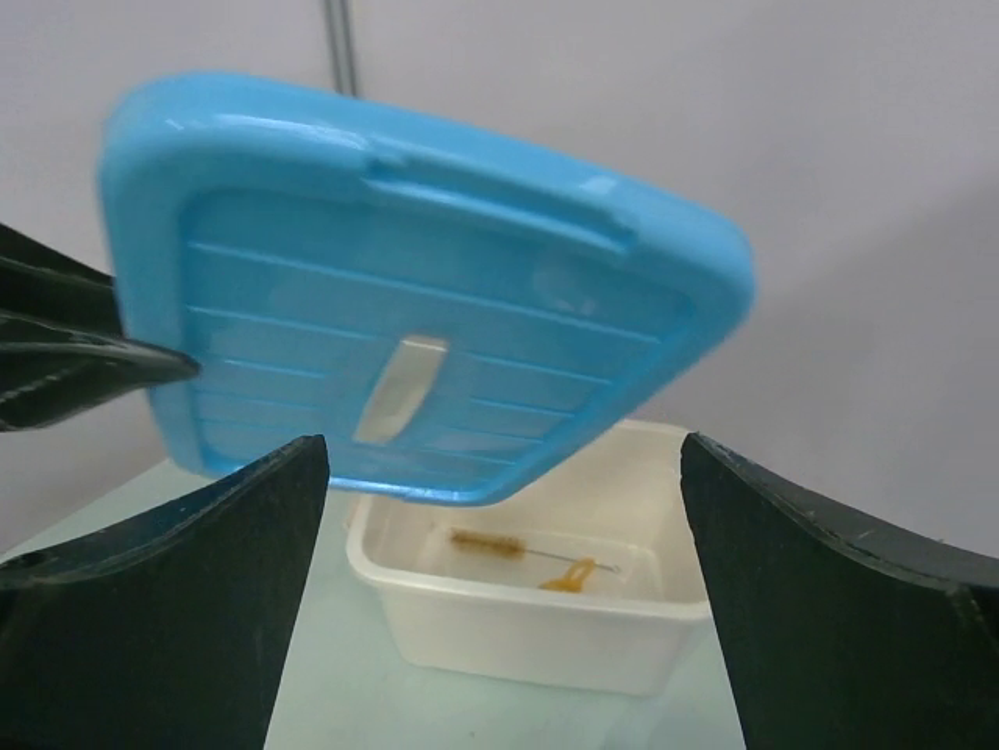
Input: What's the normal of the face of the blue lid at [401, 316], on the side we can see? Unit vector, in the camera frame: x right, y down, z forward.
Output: (0.00, 0.88, -0.48)
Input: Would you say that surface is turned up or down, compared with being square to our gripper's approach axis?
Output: down
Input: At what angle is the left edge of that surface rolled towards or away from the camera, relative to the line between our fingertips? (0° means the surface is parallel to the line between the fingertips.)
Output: 0°
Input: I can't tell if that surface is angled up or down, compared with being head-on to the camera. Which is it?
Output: down
